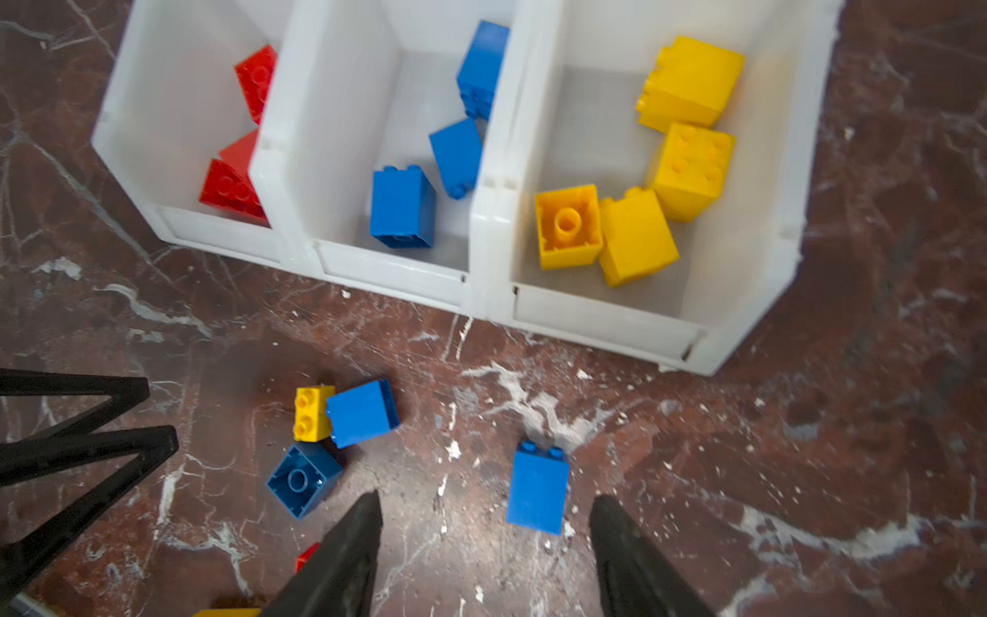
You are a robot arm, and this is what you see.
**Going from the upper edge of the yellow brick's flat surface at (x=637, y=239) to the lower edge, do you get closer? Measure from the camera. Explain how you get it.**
Normal (right, down, forward): (-0.14, -0.09, -0.99)
Result: Yep

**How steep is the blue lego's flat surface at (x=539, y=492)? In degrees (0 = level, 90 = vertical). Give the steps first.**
Normal (right, down, forward): (-0.15, -0.12, -0.98)
Up: (-0.14, -0.10, -0.99)
Result: 1°

